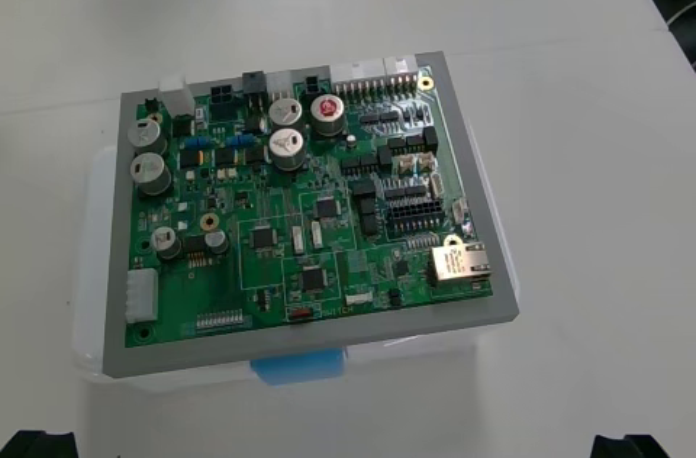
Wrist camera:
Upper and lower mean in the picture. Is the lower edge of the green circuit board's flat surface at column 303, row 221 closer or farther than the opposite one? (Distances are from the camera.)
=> closer
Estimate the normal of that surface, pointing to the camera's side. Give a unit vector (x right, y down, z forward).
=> [-0.04, -0.39, -0.92]
